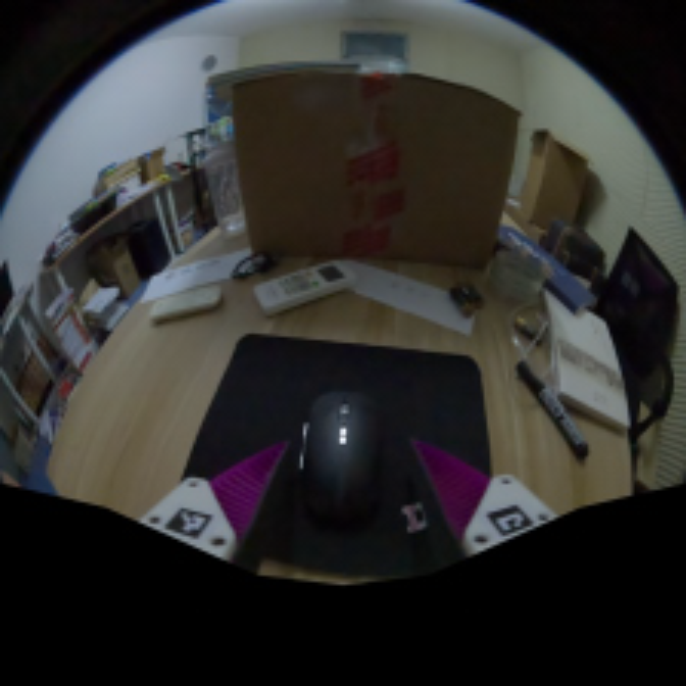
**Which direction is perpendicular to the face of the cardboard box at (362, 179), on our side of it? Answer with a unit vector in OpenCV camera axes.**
x=-0.07, y=0.75, z=-0.66

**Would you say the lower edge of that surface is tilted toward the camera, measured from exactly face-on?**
No.

